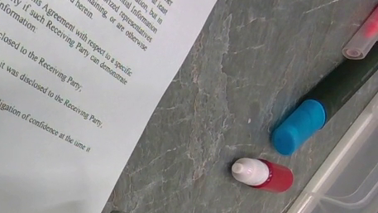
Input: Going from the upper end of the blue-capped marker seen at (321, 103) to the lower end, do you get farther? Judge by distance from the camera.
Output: no
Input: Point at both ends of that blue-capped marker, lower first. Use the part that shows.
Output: (276, 150) and (376, 47)
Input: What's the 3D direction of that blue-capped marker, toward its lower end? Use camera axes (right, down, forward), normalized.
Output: (-0.58, 0.59, -0.56)
